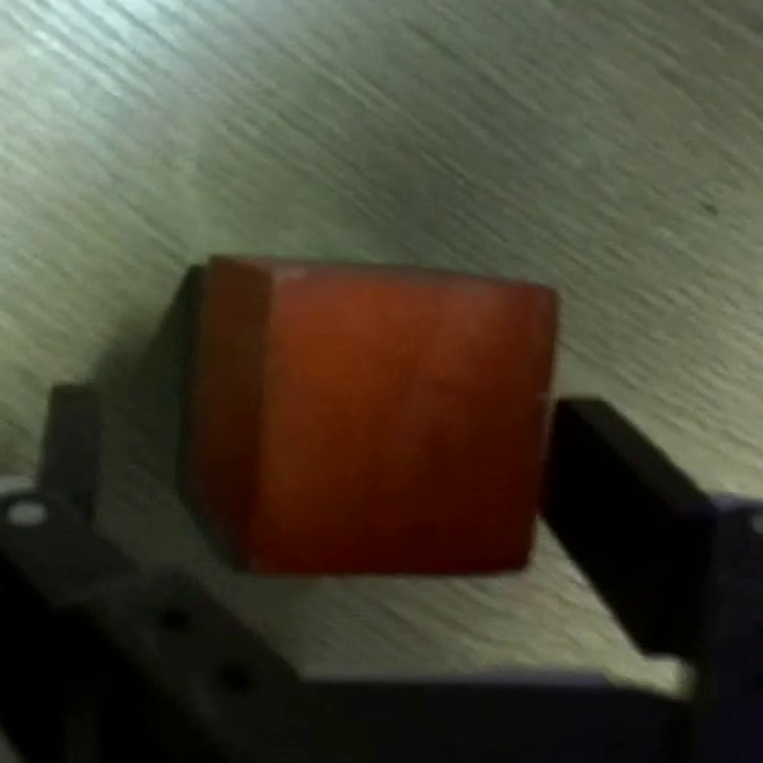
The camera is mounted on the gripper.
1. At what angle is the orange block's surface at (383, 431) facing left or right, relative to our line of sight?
19° right
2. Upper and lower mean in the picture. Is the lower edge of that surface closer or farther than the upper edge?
farther
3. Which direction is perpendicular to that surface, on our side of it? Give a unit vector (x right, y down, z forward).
x=0.32, y=0.10, z=-0.94
